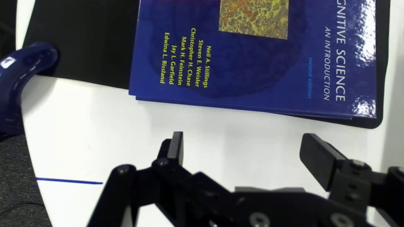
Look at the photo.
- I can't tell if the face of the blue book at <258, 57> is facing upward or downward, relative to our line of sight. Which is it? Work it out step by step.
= Normal (right, down, forward): [0.12, -0.10, -0.99]
Result: upward
